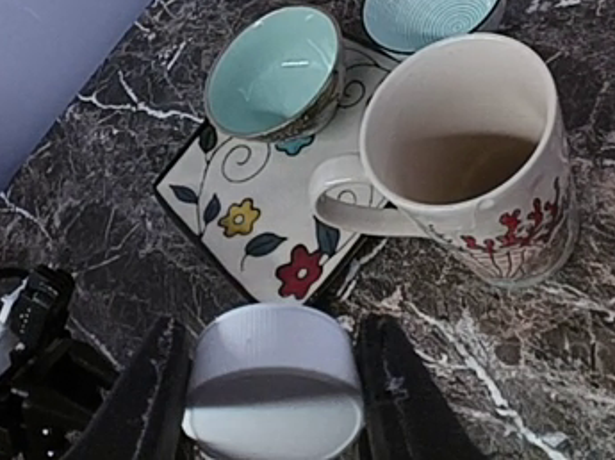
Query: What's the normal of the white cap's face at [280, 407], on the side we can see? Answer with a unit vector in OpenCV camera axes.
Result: x=0.02, y=0.53, z=-0.85
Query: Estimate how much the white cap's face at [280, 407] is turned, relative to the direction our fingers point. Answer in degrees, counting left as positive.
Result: 1
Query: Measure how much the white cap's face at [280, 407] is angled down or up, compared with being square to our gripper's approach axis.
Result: 12° up
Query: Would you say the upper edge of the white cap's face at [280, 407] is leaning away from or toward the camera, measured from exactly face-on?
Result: toward
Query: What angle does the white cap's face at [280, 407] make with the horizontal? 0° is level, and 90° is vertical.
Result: 64°
